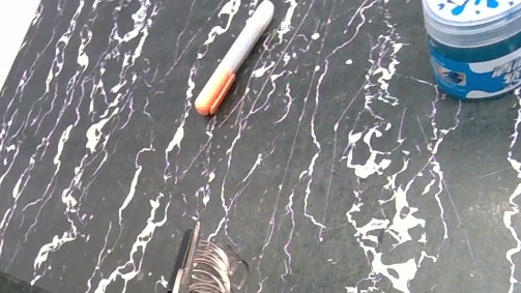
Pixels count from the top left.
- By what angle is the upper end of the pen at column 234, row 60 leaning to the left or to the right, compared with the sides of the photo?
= 32° right
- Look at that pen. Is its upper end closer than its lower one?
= no
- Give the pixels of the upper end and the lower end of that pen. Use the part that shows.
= column 271, row 1 and column 200, row 114
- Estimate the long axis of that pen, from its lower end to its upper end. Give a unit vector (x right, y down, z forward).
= (0.50, -0.81, 0.31)
